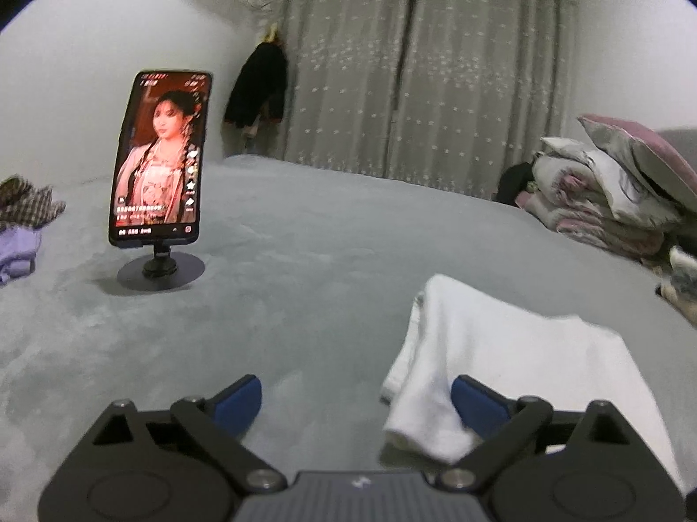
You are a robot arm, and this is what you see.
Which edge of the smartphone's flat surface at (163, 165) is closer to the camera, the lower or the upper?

the lower edge

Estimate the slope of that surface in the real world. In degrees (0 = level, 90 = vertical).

64°

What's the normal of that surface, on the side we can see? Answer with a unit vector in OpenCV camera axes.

x=0.51, y=-0.09, z=-0.86

